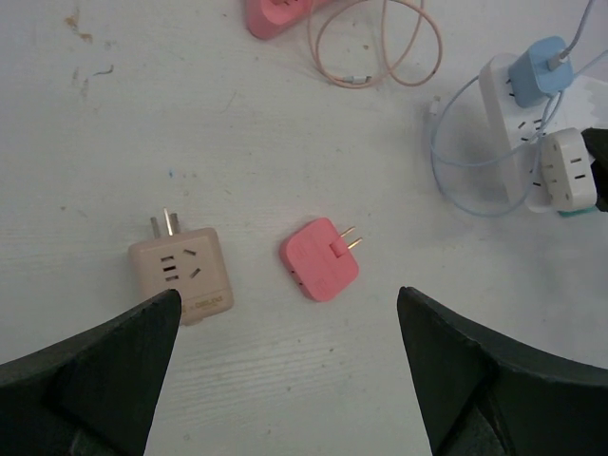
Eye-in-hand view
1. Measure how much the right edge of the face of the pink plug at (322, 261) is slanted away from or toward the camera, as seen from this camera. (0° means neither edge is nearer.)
Away from the camera by 27°.
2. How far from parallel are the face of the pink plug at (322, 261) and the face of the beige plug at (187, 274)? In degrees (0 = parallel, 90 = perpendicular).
1°.
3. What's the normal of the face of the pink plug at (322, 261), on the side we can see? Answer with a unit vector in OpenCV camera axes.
(0.41, -0.12, -0.90)
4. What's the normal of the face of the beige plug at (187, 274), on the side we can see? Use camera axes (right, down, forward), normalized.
(0.42, -0.14, -0.90)
